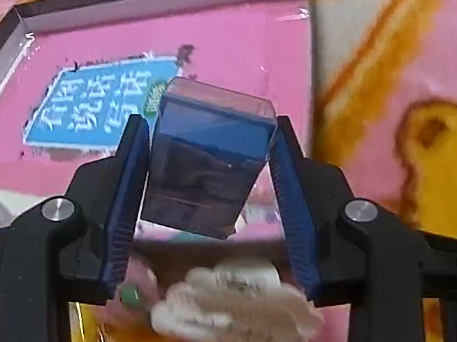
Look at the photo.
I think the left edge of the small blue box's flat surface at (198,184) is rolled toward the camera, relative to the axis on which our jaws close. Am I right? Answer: No.
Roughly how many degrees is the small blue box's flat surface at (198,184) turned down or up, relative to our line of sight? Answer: 48° down.
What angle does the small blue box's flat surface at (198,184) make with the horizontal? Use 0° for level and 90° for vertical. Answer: 74°.
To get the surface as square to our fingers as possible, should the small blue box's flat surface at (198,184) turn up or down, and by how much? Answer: Turn it 12° up.
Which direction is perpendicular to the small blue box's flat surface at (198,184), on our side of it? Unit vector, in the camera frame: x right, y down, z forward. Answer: (-0.12, 0.71, -0.69)
